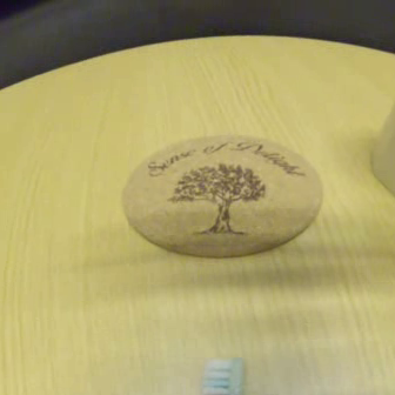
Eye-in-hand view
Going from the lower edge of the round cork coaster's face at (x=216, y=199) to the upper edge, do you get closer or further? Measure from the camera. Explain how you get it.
Normal (right, down, forward): (-0.09, -0.62, -0.78)
Result: further
